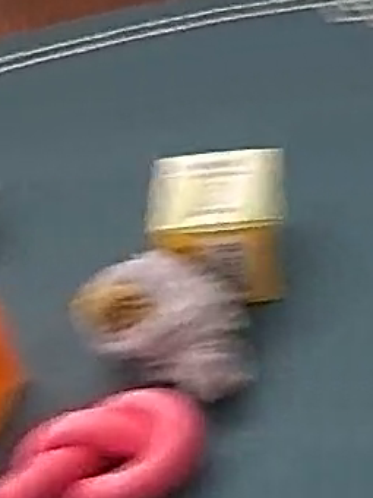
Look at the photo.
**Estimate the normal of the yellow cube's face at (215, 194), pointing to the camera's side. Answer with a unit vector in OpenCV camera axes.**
(-0.16, -0.72, -0.67)

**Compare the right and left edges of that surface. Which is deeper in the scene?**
Left

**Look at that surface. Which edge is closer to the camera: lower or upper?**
Lower

